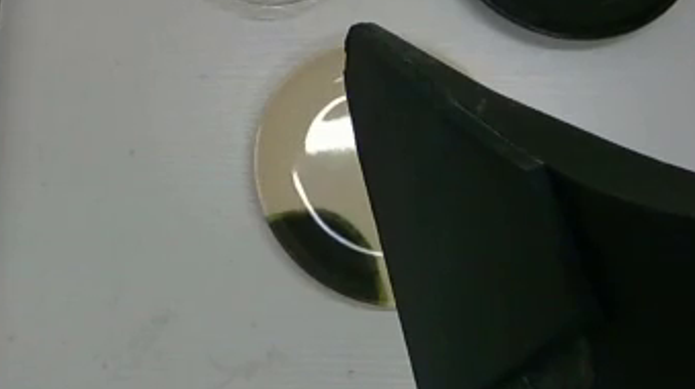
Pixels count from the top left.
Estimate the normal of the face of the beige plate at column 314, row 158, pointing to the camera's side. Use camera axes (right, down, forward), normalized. x=0.05, y=-0.10, z=-0.99
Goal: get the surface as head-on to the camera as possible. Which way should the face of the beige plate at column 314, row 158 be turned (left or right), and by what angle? turn it left by 1°
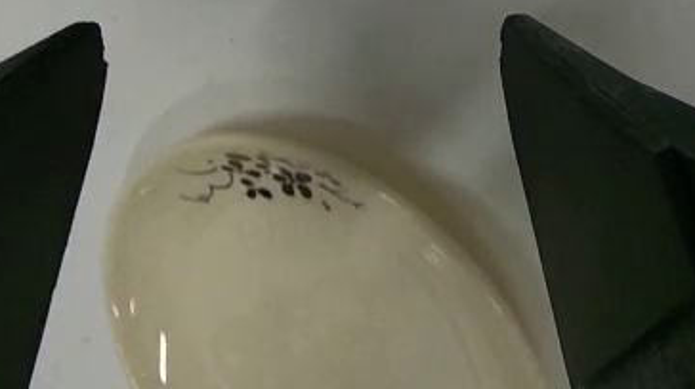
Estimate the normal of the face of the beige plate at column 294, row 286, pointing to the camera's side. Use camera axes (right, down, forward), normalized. x=-0.50, y=0.50, z=-0.71
